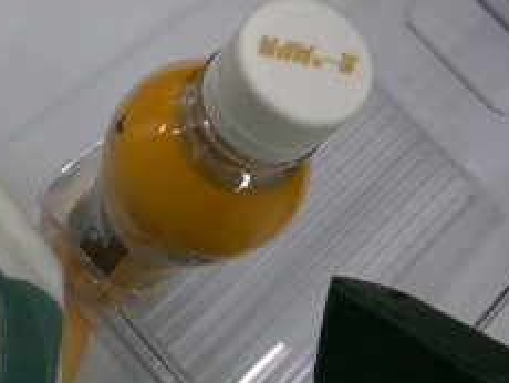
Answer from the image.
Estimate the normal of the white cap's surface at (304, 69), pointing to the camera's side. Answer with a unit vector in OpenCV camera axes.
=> [0.47, -0.30, -0.83]
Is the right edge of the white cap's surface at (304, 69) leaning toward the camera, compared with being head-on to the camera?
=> nope
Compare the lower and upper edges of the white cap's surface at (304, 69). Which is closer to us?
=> lower
